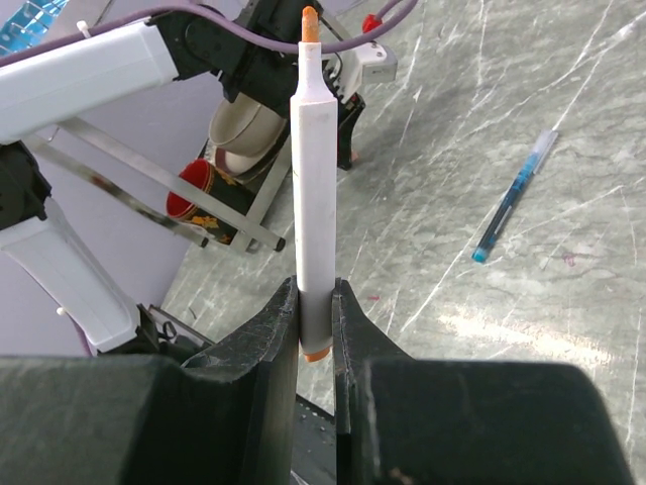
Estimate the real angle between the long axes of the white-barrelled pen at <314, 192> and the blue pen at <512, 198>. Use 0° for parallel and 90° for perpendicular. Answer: 40°
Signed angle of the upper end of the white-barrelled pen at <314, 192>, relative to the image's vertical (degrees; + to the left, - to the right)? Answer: 1
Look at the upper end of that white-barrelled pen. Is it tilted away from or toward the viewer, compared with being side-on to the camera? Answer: toward
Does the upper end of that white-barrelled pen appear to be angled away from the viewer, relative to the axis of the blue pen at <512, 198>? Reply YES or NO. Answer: NO
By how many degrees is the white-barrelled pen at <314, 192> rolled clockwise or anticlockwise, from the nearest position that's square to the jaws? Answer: 0°
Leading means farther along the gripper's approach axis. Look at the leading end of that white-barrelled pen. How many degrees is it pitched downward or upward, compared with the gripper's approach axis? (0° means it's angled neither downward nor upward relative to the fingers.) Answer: 66° up
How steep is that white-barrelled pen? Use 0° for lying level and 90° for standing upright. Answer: 40°
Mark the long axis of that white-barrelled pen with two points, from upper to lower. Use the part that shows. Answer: <311, 7> and <317, 361>
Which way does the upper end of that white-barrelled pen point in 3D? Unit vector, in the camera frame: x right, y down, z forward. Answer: [-0.01, -0.90, -0.44]
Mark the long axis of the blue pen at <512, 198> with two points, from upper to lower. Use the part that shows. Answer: <551, 129> and <475, 261>
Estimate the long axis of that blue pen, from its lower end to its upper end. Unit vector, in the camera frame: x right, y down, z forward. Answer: [0.51, -0.86, 0.01]
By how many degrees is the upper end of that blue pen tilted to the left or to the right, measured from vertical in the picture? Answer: 30° right
